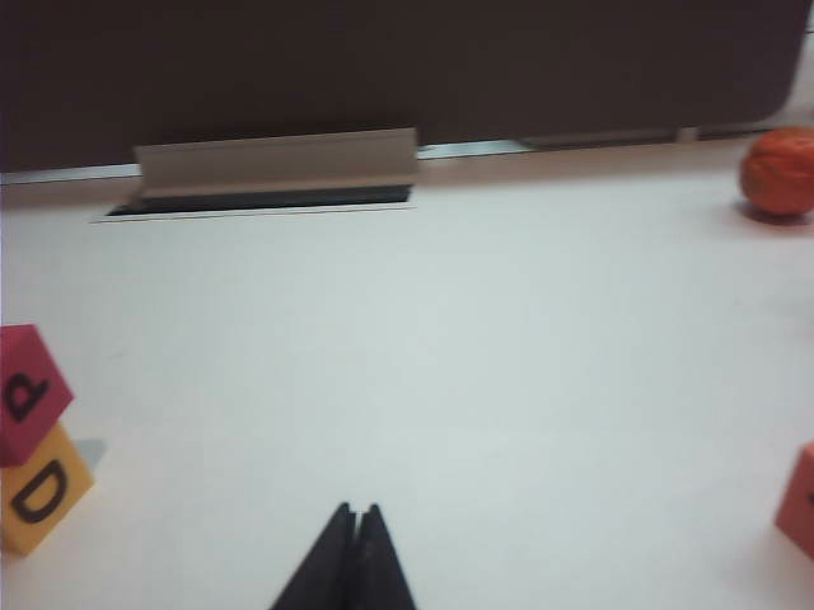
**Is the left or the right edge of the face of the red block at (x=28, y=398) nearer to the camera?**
The left edge

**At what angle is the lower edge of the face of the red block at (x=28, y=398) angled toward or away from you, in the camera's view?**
3 degrees toward me

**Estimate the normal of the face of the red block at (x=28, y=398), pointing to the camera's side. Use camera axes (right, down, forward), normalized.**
[0.99, -0.09, -0.13]

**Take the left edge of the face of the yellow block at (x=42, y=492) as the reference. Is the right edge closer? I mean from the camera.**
No

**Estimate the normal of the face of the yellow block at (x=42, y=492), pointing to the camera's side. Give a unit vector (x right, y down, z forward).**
[0.95, 0.07, -0.30]

